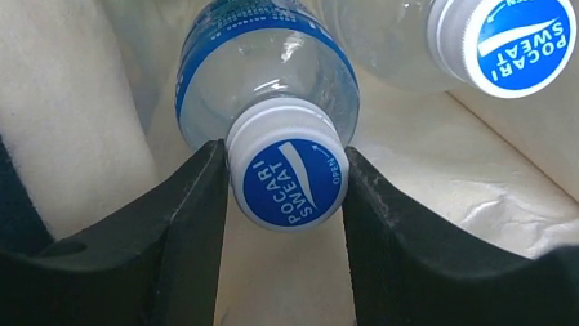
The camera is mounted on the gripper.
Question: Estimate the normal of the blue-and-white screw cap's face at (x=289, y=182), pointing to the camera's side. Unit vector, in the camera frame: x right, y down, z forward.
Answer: (0.12, 0.37, -0.92)

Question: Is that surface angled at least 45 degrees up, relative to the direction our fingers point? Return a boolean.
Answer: false

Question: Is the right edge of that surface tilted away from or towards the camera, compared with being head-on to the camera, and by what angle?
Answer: away by 7 degrees

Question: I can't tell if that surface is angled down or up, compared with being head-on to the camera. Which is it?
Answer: down

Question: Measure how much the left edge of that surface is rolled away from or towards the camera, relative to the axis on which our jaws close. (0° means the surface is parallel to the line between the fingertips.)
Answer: towards by 7 degrees

